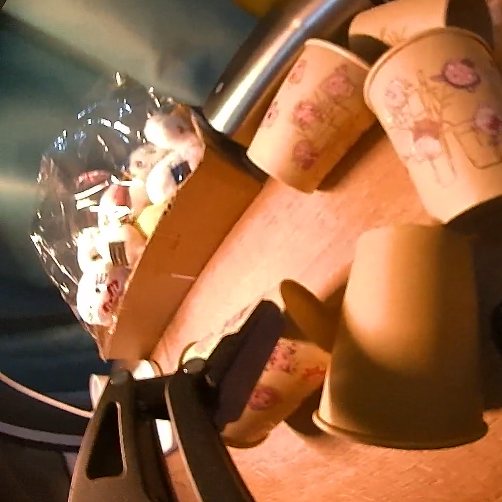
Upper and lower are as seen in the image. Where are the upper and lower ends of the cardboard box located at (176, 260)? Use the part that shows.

(243, 156) and (127, 373)

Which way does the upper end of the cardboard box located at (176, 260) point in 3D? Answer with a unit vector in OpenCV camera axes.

(0.56, -0.74, -0.38)

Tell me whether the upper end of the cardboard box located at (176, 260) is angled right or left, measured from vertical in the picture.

Right.

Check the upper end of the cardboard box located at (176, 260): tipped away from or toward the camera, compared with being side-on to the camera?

Toward.

